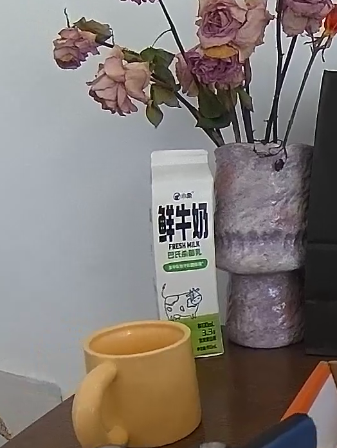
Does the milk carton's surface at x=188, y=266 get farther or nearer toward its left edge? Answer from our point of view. nearer
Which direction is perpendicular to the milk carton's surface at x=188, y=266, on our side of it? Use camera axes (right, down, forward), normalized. x=0.10, y=0.04, z=-0.99
